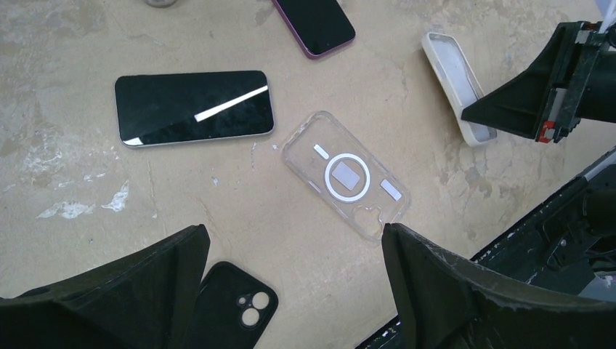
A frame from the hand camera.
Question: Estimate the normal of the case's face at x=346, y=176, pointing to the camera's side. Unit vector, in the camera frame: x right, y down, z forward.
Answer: [0.28, -0.13, -0.95]

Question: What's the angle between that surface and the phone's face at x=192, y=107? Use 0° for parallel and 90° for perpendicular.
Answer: 1 deg

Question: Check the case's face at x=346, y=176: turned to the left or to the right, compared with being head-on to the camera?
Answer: to the right

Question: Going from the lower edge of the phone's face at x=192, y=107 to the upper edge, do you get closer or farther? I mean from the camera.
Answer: farther

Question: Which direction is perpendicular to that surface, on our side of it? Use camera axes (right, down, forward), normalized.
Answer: [0.26, -0.15, -0.95]

